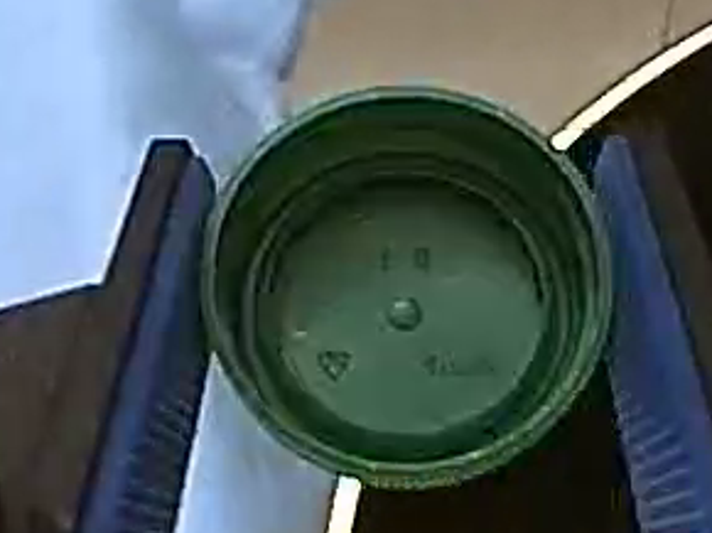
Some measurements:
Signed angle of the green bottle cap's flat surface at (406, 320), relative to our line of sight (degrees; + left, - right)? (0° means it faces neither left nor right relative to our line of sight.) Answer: 4
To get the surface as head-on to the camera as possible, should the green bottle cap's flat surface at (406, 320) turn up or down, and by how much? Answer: turn it 3 degrees down
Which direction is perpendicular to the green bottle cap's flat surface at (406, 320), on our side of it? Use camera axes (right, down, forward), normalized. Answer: (-0.10, -0.09, -0.99)
